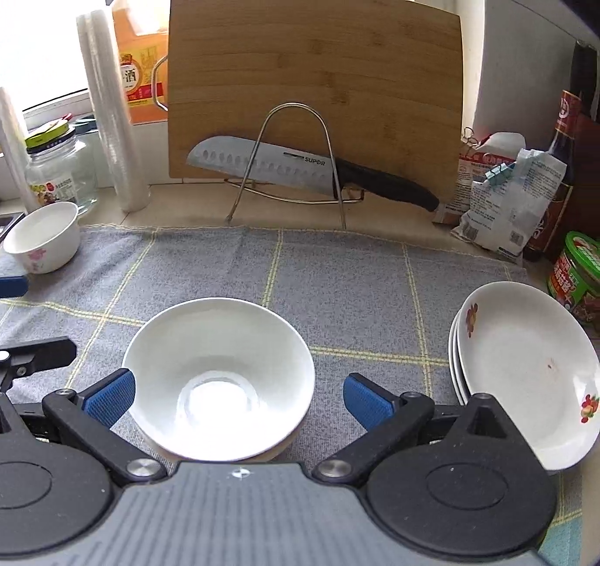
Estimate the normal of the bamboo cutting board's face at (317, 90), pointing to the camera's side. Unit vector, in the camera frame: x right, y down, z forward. x=-0.05, y=0.42, z=-0.91
